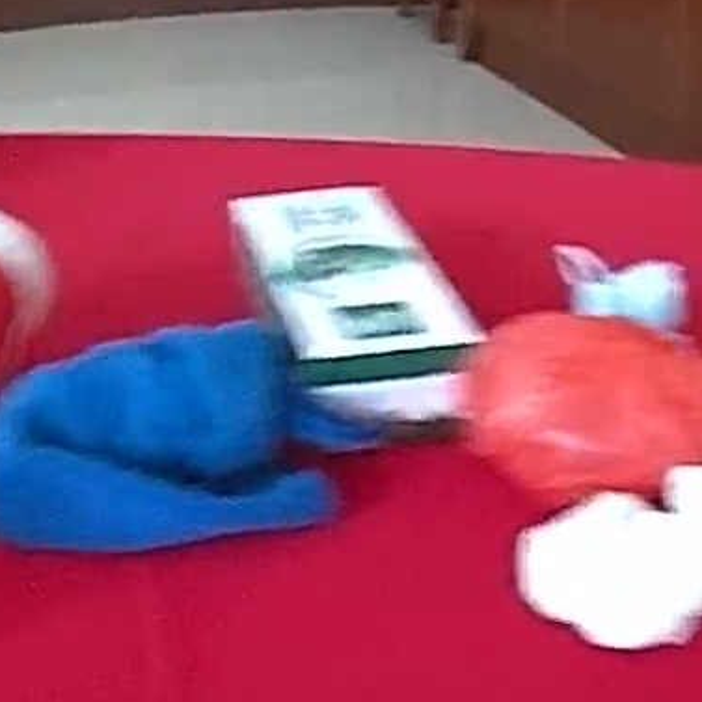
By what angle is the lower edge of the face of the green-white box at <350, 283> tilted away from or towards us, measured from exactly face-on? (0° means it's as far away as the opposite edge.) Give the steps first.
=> Normal (right, down, forward): (0.01, -0.85, -0.52)
Result: towards by 62°
